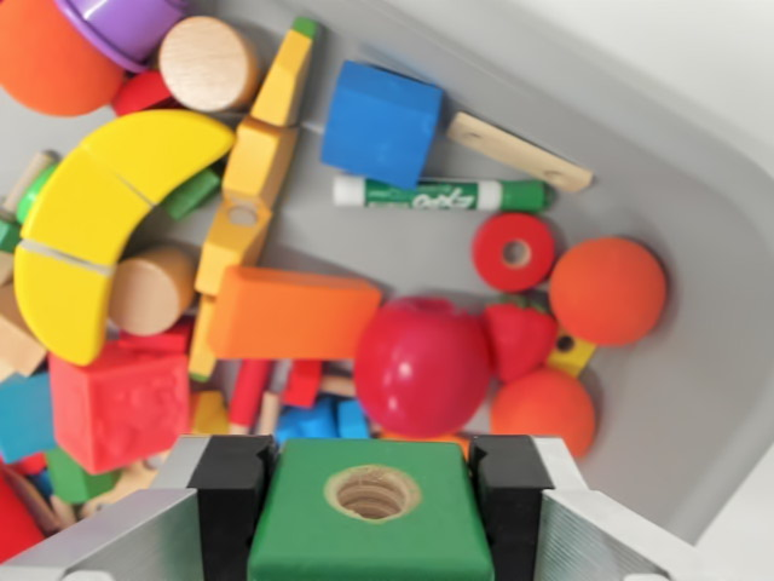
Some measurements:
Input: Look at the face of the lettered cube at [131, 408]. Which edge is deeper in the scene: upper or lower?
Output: the lower edge
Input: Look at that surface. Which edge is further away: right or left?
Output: the right edge
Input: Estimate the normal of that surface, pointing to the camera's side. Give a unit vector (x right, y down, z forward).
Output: x=0.68, y=0.15, z=-0.72
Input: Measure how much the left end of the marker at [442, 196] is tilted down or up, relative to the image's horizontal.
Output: up by 1 degree
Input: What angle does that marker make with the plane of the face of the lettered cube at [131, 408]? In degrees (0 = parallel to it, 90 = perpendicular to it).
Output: 42 degrees
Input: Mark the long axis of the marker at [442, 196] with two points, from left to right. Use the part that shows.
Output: [334, 193] and [553, 198]
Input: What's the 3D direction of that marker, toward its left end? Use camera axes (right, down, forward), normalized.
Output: x=-1.00, y=-0.02, z=0.00
